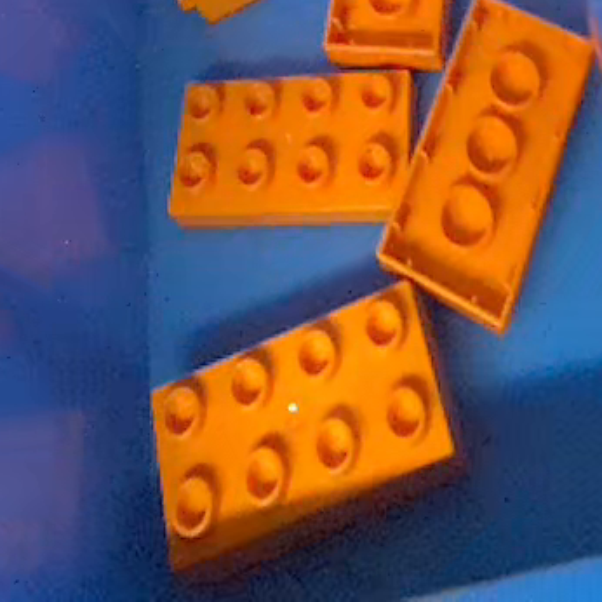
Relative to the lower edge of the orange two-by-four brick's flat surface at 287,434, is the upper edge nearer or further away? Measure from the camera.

further away

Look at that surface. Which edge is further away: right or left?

left

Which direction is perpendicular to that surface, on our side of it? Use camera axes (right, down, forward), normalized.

(-0.31, -0.25, -0.92)

